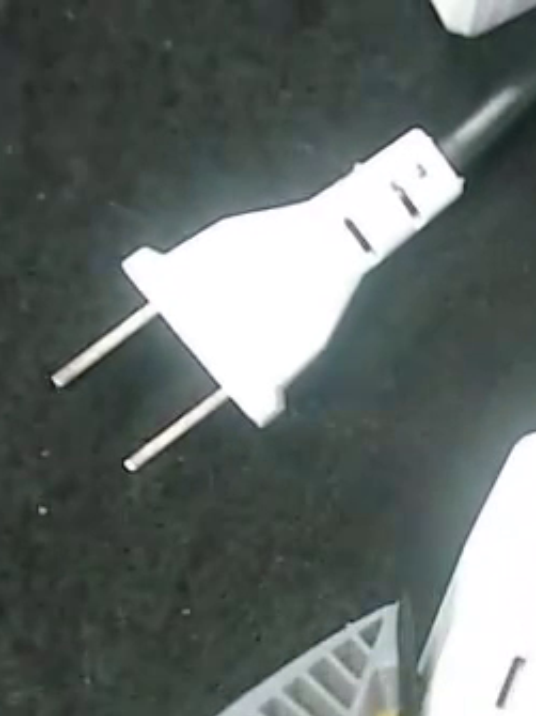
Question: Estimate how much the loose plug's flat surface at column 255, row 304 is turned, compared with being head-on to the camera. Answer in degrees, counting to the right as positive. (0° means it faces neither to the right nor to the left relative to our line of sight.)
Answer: -10

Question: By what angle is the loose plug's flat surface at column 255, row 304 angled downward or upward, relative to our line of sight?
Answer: Up by 12 degrees

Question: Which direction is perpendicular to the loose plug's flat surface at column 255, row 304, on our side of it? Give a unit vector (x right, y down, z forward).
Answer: x=-0.16, y=-0.16, z=-0.97

